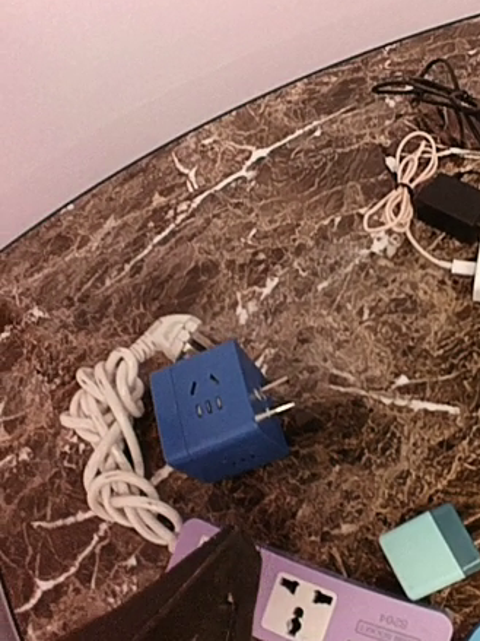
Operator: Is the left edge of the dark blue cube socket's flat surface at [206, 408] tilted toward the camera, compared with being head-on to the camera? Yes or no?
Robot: no
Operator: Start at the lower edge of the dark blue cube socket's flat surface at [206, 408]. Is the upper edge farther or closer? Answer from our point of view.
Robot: farther
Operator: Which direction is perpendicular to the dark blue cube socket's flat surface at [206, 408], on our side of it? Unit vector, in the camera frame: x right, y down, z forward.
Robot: [-0.37, -0.46, -0.81]
